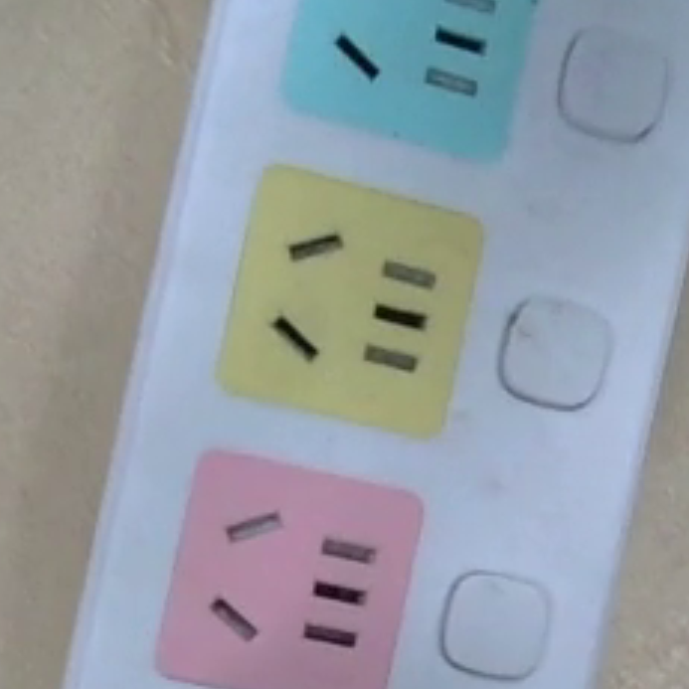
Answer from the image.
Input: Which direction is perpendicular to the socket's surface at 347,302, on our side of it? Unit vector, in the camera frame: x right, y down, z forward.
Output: x=0.13, y=-0.14, z=-0.98
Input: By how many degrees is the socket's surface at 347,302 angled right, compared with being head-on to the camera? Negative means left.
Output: 8
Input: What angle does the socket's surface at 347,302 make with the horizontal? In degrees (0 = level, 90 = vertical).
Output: 1°
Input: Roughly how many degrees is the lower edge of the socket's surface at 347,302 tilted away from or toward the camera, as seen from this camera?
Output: Toward the camera by 10°
